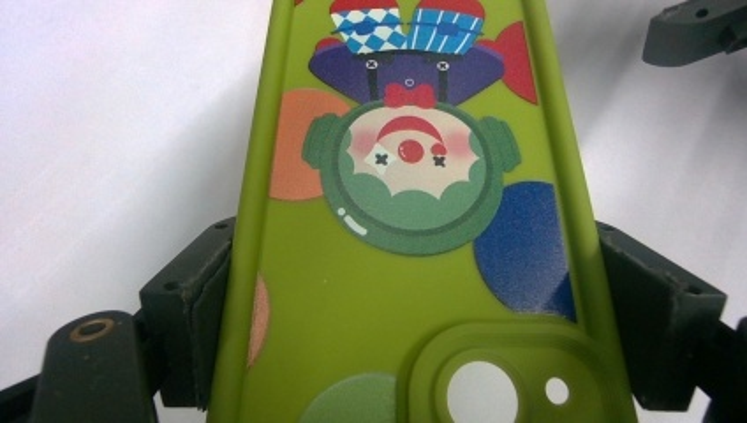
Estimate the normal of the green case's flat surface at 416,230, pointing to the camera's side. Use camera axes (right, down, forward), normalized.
(0.02, -0.35, -0.94)

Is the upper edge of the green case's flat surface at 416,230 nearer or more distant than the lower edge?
More distant.

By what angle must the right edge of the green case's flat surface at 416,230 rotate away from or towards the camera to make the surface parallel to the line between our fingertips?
Turn it towards the camera by 1°.

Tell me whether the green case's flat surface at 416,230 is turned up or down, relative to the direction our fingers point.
Up.

